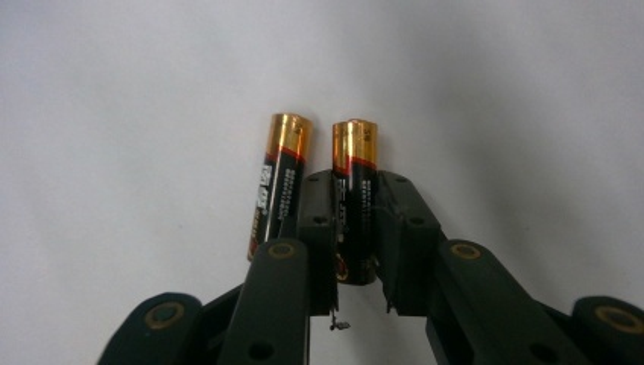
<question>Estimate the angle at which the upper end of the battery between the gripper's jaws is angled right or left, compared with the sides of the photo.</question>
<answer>0°</answer>
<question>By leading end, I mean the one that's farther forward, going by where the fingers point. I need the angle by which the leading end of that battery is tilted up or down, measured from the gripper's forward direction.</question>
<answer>up by 70°</answer>
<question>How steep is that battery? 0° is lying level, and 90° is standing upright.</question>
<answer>1°</answer>
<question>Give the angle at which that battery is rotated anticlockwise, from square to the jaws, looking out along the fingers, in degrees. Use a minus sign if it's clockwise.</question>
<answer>0</answer>
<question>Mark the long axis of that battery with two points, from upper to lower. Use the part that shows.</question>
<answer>(x=355, y=119) and (x=354, y=283)</answer>
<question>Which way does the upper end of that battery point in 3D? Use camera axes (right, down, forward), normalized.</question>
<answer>x=0.01, y=-1.00, z=0.03</answer>
